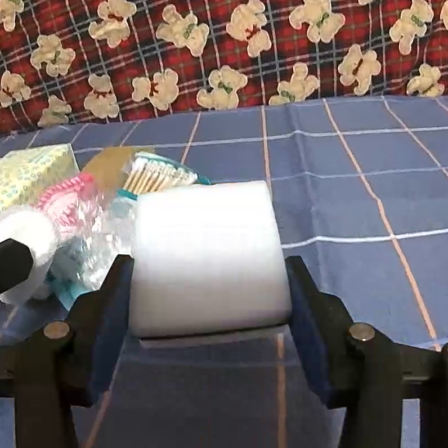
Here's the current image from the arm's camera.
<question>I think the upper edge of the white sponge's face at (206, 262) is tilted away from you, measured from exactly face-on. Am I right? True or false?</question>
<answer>True.</answer>
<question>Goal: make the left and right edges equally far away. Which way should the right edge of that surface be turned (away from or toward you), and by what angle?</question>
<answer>Turn it 8° away from me.</answer>
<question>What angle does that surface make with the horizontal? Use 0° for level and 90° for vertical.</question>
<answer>20°.</answer>
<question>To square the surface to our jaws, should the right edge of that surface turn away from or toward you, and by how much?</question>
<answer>Turn it 7° away from me.</answer>
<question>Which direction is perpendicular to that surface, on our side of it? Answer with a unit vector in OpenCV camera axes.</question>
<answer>(-0.08, -0.52, -0.85)</answer>
